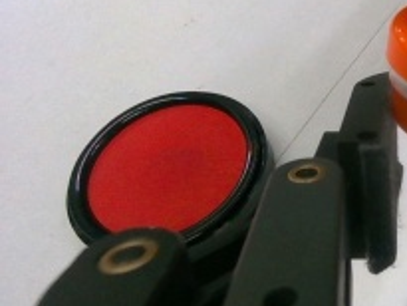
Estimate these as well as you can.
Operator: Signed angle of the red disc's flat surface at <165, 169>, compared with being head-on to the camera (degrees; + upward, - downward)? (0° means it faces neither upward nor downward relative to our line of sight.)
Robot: 34
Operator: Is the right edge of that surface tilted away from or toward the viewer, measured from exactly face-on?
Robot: Toward
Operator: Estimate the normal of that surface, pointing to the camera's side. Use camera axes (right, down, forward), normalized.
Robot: [-0.38, -0.53, -0.76]
